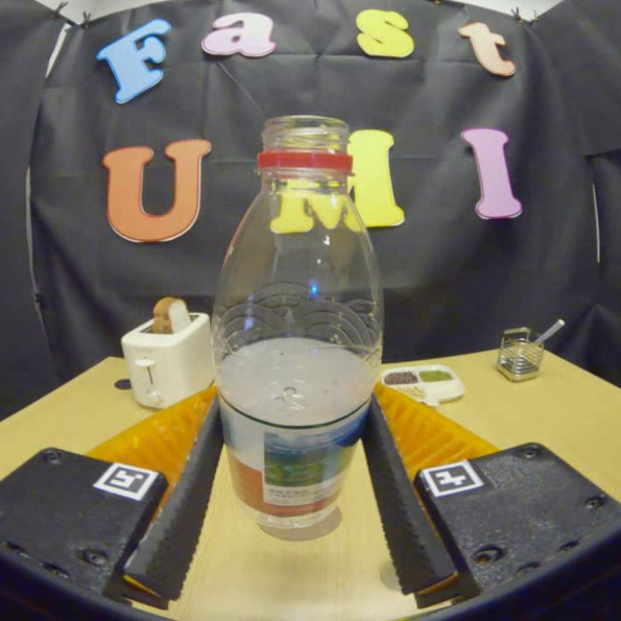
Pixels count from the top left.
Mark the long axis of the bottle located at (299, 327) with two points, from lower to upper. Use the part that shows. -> (278, 530) and (314, 116)
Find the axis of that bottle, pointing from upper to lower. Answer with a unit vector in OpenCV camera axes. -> (-0.07, 0.98, 0.18)
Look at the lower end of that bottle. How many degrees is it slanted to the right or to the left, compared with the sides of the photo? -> 5 degrees to the left.
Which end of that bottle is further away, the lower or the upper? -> The lower end.
